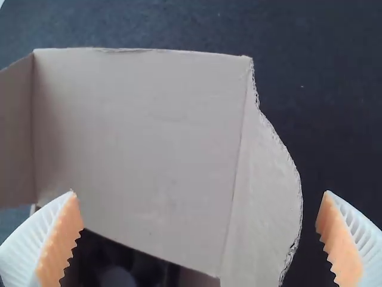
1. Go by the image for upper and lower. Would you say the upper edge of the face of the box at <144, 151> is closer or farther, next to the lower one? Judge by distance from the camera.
closer
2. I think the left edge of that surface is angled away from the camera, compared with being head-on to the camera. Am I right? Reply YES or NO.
YES
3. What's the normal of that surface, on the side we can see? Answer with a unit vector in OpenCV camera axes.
(-0.37, 0.16, -0.91)
